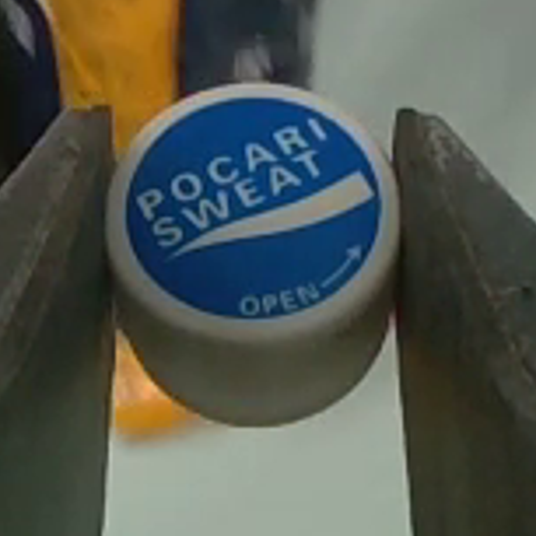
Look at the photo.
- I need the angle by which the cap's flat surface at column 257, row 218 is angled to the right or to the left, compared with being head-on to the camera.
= 1 degree right
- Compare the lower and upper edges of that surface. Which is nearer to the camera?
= lower
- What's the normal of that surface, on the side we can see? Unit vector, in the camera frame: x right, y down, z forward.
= x=0.01, y=-0.44, z=-0.90
